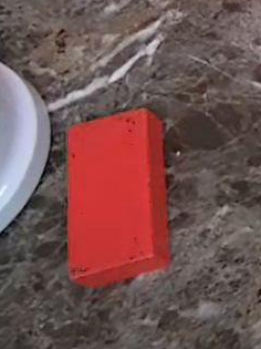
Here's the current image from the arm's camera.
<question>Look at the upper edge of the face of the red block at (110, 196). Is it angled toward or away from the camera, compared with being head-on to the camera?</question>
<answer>Away.</answer>
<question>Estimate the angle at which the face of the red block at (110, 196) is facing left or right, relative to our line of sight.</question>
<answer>Left by 32 degrees.</answer>
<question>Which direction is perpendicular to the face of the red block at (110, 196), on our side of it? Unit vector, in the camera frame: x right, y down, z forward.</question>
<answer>(-0.49, -0.31, -0.81)</answer>
